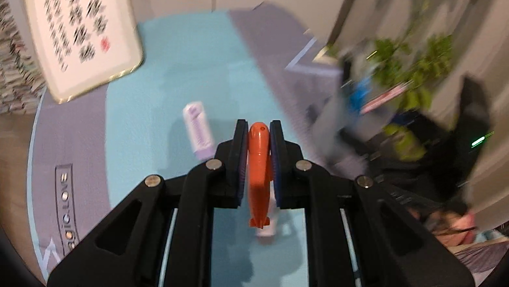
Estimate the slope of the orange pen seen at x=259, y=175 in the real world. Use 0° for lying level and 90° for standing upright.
19°
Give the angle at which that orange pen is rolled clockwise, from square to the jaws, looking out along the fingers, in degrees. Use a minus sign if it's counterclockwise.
-1
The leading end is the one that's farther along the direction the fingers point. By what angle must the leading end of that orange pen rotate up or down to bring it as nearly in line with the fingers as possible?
Turn it down by 51°
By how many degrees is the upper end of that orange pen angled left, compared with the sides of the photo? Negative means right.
0
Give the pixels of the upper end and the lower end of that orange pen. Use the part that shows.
x=259, y=122 and x=260, y=228
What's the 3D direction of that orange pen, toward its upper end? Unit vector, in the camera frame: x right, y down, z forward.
(0.00, -1.00, 0.08)
